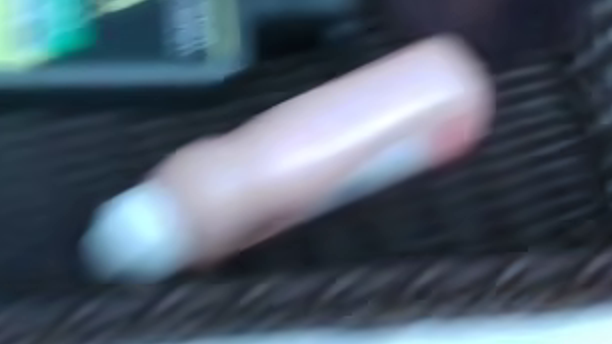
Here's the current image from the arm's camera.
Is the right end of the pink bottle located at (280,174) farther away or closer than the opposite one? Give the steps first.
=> Ends: right (489,78); left (86,262)
Axis, left to right (right, down, forward): x=0.85, y=-0.41, z=0.33
Result: farther away
